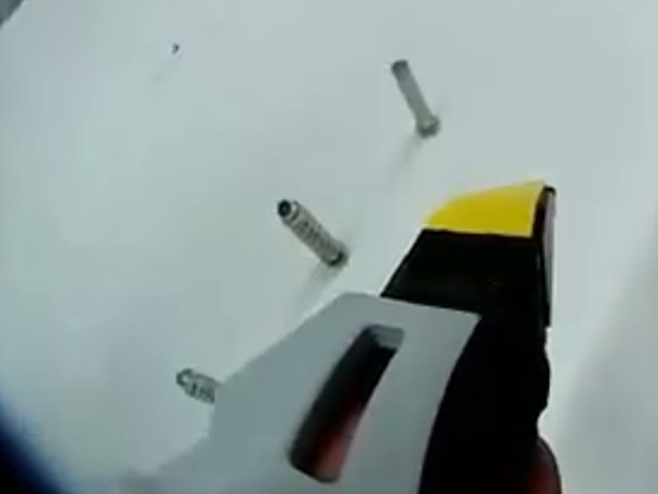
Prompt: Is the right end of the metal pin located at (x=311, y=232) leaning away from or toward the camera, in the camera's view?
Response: away

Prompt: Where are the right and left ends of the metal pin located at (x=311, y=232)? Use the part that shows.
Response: (x=343, y=261) and (x=279, y=201)

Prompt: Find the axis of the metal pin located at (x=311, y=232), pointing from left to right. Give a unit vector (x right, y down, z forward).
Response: [0.48, 0.41, 0.78]

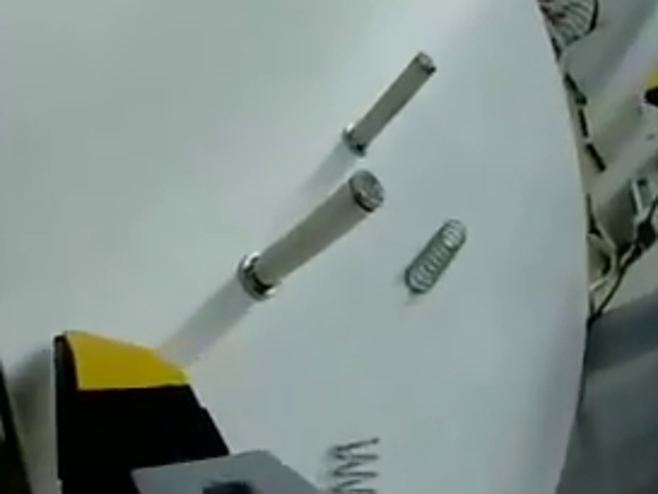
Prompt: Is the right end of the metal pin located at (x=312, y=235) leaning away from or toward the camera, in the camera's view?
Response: toward

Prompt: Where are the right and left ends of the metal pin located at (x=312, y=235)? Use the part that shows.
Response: (x=378, y=179) and (x=243, y=286)

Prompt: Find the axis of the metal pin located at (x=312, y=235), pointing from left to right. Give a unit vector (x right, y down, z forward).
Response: [0.63, -0.43, -0.64]

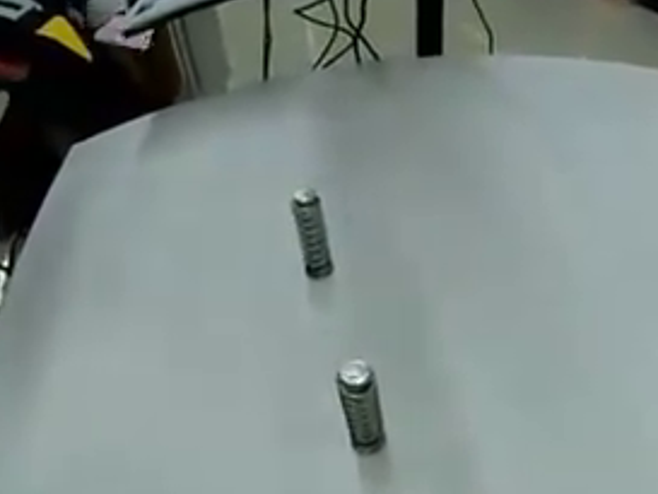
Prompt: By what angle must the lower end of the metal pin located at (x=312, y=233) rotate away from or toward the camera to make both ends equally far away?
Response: turn it 41° toward the camera

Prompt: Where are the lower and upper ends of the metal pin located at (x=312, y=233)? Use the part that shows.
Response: (x=321, y=277) and (x=303, y=189)

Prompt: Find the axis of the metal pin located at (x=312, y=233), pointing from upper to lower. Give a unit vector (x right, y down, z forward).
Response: [0.14, 0.73, 0.67]

